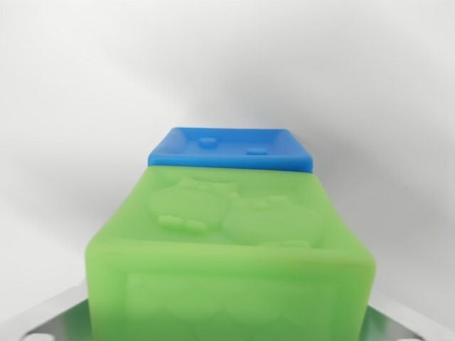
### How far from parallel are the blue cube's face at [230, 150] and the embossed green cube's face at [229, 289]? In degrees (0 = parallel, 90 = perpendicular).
84 deg.

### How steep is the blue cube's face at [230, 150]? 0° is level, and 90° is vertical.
90 deg.

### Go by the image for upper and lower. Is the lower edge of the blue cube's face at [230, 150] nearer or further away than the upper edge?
Nearer.

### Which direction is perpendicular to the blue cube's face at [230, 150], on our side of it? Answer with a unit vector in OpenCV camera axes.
x=0.03, y=-0.96, z=-0.28

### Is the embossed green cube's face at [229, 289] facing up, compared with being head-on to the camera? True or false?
False.

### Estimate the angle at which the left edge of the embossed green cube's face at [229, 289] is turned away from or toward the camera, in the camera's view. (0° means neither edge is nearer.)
0 deg.

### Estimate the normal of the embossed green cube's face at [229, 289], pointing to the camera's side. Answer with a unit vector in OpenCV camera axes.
x=-0.01, y=0.37, z=-0.93

